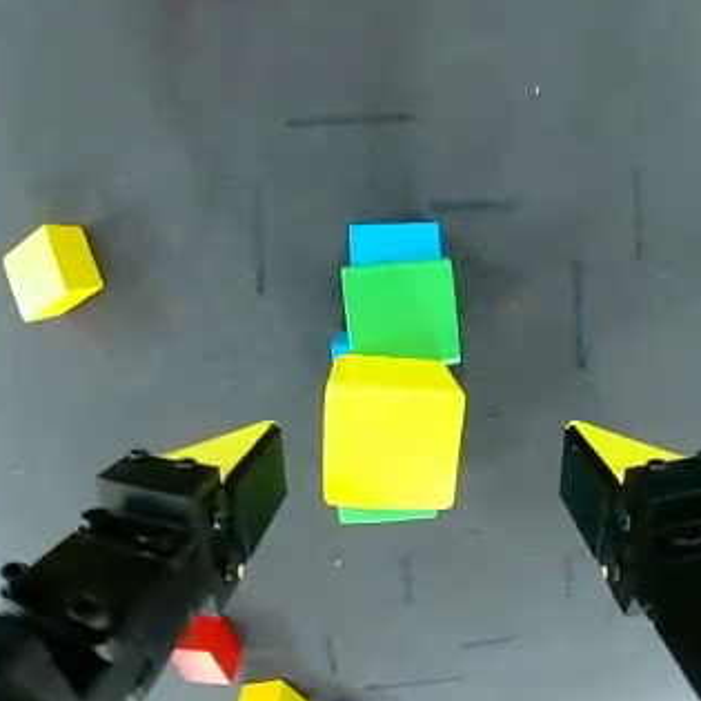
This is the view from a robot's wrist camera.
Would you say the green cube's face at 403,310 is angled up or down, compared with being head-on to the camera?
down
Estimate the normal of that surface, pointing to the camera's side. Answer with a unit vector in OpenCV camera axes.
(-0.03, 0.22, -0.97)
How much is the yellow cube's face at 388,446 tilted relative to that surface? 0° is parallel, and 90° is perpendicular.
2 deg
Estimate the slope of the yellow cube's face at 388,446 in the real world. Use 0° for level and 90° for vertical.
2 deg
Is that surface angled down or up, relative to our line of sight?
down
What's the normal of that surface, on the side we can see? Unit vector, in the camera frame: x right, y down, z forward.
(-0.07, 0.23, -0.97)
